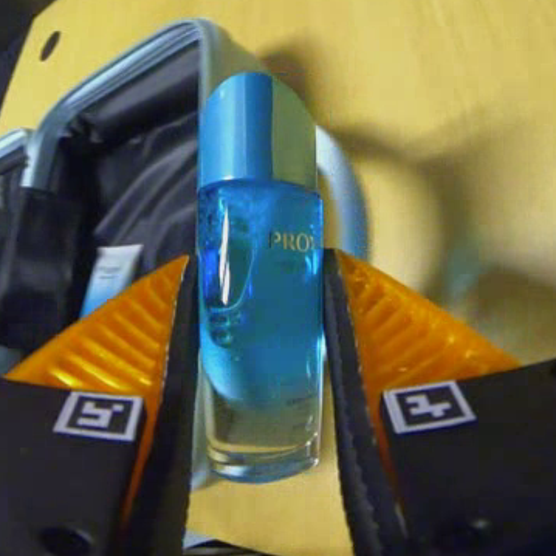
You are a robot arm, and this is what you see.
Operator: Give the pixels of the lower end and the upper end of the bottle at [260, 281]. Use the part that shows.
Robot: [264, 482] and [256, 73]
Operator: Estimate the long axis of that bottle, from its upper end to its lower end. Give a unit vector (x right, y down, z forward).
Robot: (0.03, 1.00, 0.00)
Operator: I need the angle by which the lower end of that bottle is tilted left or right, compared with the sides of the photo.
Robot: Right by 1 degree
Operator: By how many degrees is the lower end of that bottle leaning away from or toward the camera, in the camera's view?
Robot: Away from the camera by 1 degree
